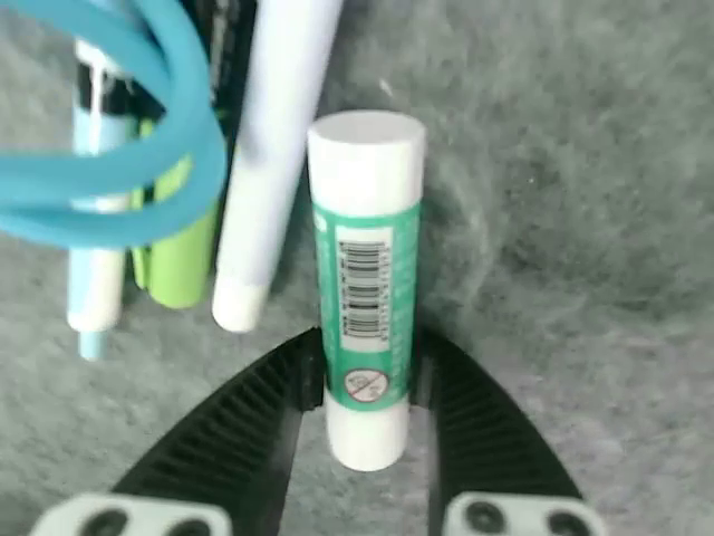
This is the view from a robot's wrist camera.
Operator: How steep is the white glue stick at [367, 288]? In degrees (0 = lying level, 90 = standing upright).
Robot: 1 degree
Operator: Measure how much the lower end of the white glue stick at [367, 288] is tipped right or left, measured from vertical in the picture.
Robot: 0 degrees
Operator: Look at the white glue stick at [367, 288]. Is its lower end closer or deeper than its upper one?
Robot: deeper
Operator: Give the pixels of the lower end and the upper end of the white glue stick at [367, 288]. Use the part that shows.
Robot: [366, 470] and [367, 111]
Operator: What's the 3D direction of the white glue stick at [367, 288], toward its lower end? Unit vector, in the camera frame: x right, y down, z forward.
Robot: (0.01, 0.85, 0.52)
